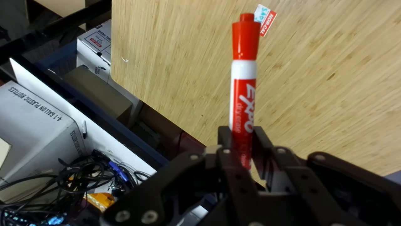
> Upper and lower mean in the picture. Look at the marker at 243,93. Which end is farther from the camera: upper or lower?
The lower end
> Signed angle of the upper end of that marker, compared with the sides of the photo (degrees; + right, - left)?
2
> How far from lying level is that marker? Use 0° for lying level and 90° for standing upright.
27 degrees
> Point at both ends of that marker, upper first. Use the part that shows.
246,13 and 240,168
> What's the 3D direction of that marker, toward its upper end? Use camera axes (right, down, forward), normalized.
(-0.01, -0.97, -0.23)
